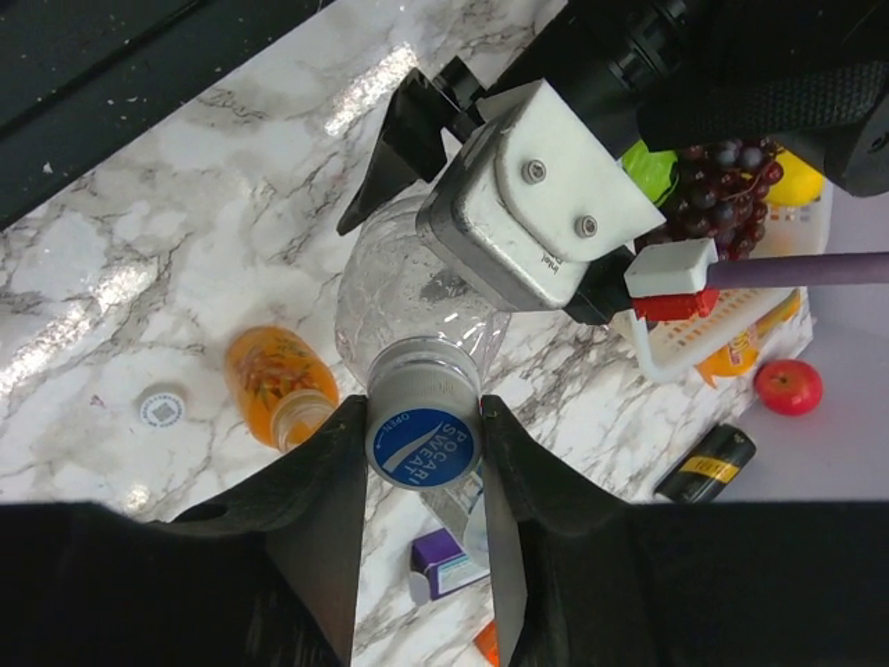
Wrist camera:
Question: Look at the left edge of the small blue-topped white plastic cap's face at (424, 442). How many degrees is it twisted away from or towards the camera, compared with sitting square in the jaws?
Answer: Towards by 2°.

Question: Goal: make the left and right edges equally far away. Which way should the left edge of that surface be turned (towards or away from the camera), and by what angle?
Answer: 0°.

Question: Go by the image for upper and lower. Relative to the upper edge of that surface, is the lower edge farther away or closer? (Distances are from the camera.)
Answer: Farther away.

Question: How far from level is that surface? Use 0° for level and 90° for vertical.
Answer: 28°.

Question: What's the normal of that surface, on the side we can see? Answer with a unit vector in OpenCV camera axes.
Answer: [0.03, 0.41, -0.91]

